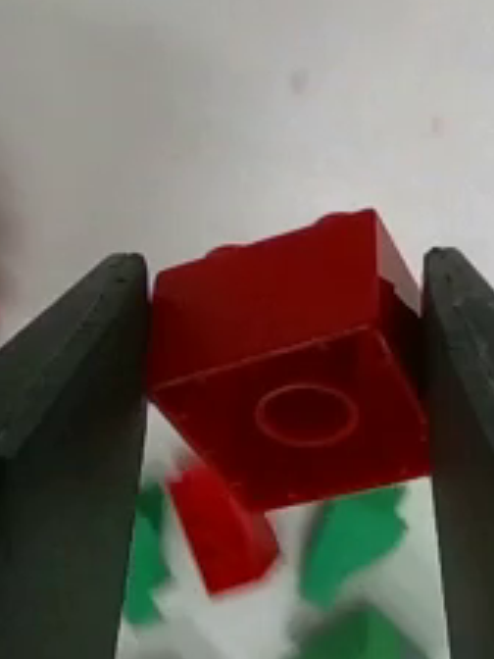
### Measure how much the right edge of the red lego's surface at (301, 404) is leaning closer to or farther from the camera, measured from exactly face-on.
0 degrees

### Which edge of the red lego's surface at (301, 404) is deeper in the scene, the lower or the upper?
lower

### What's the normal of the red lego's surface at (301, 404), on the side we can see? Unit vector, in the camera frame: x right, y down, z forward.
(-0.04, 0.79, -0.61)

